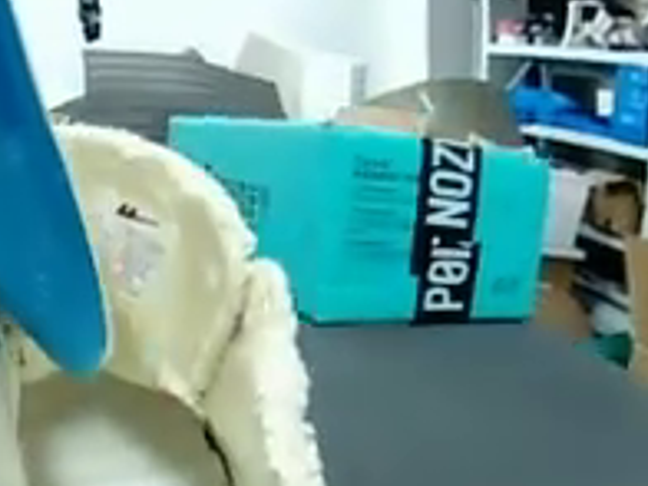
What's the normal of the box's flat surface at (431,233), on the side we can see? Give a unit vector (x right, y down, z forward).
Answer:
(0.49, 0.19, -0.85)
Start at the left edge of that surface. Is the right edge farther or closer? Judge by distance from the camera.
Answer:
Farther
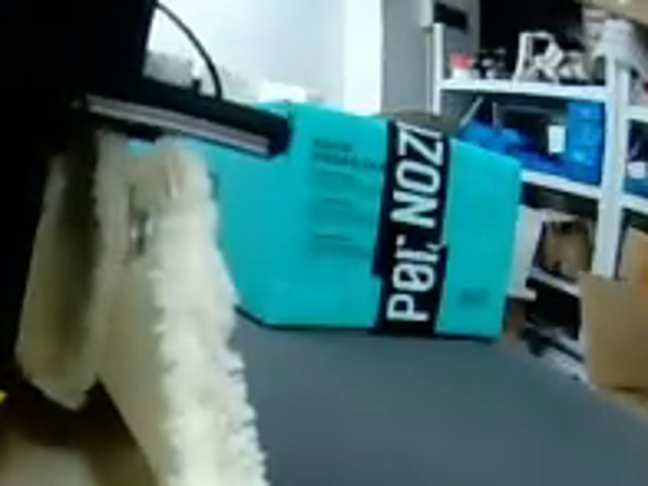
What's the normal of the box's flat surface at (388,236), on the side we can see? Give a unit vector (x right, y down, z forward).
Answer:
(0.55, 0.15, -0.82)
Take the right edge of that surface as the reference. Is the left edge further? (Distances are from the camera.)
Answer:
No
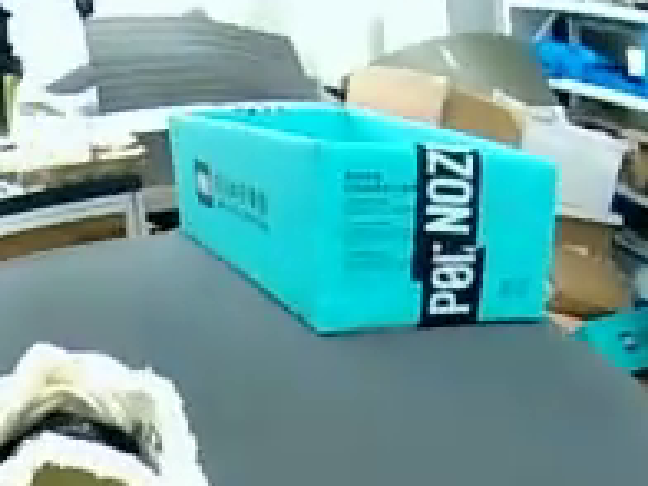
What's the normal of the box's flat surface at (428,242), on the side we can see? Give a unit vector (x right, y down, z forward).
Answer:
(0.45, 0.23, -0.86)
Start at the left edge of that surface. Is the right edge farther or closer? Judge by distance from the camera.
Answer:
Farther
